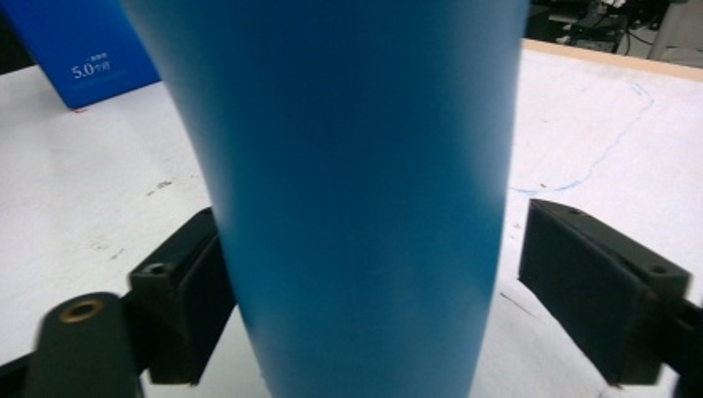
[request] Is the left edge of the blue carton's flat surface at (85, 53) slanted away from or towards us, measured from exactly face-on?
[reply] towards
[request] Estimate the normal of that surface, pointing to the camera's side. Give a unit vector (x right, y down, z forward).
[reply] x=0.66, y=0.40, z=-0.63
